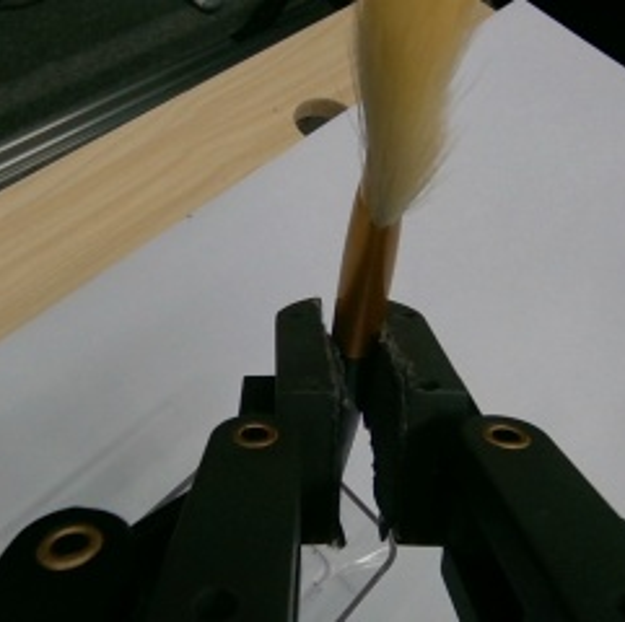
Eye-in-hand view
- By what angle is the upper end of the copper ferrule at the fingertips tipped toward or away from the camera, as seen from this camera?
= 30° toward
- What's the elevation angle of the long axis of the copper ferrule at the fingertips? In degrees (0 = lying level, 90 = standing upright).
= 62°
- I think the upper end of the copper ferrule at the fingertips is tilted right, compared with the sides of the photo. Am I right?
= Yes
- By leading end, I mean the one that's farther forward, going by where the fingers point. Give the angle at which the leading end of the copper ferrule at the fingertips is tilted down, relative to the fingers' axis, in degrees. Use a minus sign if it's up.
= 74
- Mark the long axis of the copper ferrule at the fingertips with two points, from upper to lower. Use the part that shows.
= (379, 193) and (354, 359)
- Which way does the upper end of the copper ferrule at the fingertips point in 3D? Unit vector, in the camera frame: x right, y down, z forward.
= (0.07, -0.83, -0.55)
